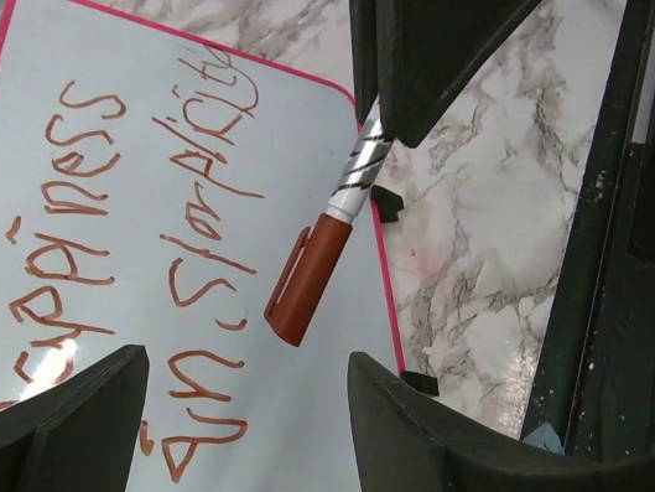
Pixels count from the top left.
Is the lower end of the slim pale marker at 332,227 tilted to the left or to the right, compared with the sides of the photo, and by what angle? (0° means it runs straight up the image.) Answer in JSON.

{"direction": "left", "degrees": 26}

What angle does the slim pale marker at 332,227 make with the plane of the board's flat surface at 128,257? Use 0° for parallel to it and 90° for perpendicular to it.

44 degrees

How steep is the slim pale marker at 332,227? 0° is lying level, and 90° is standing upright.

29 degrees

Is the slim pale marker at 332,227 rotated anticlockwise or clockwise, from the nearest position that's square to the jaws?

Clockwise

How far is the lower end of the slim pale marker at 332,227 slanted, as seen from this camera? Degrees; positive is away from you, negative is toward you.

0

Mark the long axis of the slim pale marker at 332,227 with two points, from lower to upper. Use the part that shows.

277,337 and 392,106

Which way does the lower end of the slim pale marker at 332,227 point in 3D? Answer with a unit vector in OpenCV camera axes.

x=-0.44, y=0.90, z=0.04

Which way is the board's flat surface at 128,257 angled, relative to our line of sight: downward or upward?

Up

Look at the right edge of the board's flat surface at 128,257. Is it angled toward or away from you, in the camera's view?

Away

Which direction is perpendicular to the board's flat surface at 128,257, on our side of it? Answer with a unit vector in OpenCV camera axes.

x=0.48, y=-0.50, z=-0.72

